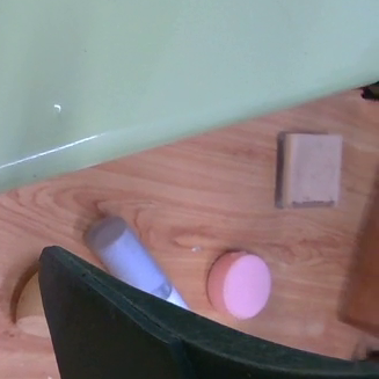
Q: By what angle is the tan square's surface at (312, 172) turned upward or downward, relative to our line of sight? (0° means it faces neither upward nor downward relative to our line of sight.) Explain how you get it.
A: Normal (right, down, forward): x=0.74, y=0.06, z=-0.67
Result: 4 degrees down
